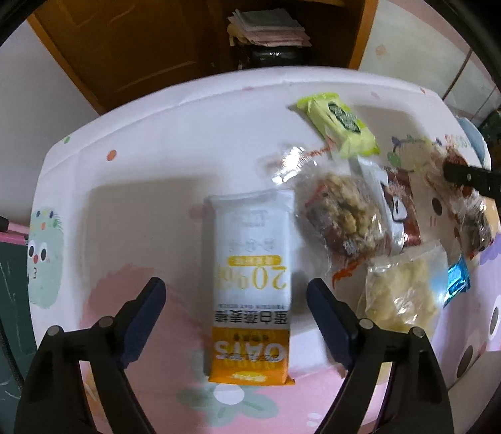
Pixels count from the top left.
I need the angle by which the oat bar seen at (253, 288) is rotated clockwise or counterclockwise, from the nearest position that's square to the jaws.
Clockwise by 3°.
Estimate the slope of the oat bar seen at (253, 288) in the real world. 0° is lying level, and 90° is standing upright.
6°.
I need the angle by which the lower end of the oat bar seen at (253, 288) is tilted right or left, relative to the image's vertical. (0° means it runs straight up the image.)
Left by 1°.
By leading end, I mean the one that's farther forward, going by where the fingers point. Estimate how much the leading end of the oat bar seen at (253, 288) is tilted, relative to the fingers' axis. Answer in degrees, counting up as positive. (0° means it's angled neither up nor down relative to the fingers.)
54
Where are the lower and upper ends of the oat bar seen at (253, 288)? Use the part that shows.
(249, 386) and (254, 189)
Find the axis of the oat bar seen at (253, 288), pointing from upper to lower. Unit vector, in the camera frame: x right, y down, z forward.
x=-0.01, y=0.92, z=-0.39
